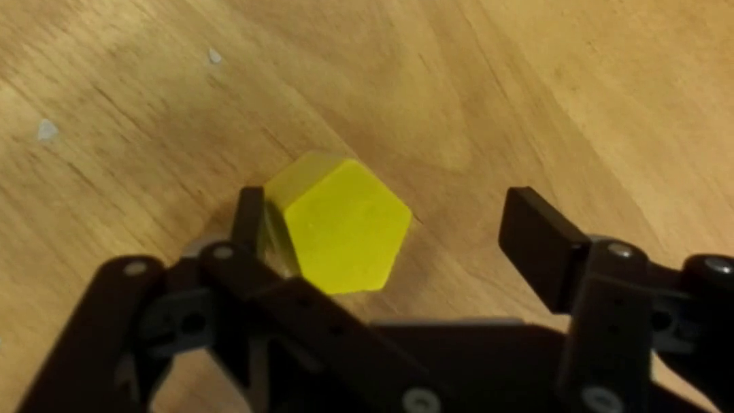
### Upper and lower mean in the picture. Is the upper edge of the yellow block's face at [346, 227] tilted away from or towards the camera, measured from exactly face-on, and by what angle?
7 deg towards the camera.

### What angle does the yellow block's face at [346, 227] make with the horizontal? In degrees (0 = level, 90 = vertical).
6 deg.

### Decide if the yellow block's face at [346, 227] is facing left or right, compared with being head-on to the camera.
Right.

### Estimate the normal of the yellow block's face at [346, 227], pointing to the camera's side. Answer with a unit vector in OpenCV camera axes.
x=0.45, y=0.07, z=-0.89

